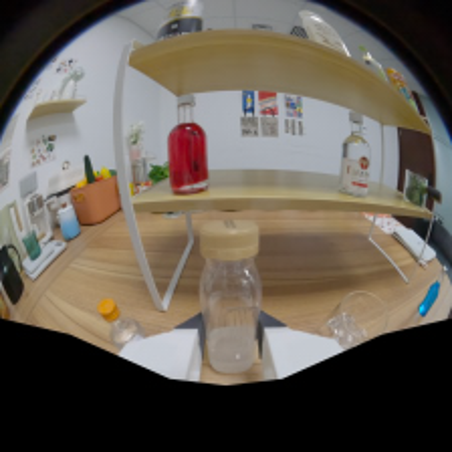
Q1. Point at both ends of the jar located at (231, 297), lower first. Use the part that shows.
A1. (230, 372) and (231, 220)

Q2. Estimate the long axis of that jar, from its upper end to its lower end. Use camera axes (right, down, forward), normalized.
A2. x=0.01, y=1.00, z=0.09

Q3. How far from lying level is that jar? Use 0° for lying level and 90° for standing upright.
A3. 70°.

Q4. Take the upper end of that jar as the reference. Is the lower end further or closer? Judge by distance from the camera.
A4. Further.

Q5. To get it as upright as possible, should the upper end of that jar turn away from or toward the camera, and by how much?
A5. Turn it 20° toward the camera.

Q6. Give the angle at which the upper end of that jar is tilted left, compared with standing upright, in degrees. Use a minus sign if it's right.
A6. -1

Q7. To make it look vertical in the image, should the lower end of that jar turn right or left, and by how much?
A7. 0°.

